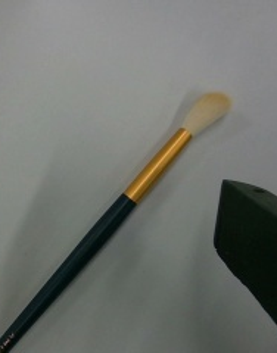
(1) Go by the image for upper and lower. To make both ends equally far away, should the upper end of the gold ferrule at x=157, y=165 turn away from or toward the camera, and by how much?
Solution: Turn it toward the camera by 10 deg
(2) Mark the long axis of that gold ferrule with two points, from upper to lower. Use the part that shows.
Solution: x=187, y=131 and x=129, y=198
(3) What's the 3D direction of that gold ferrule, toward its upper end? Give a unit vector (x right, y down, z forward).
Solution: (0.64, -0.76, 0.11)
